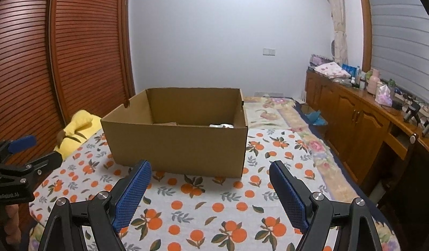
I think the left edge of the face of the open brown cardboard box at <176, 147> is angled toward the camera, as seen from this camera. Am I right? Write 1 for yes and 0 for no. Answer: 0
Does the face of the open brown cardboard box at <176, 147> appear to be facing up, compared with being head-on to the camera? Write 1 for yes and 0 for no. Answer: 0
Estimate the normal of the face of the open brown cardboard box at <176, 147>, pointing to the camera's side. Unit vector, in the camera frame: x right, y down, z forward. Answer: (-0.08, 0.52, -0.85)
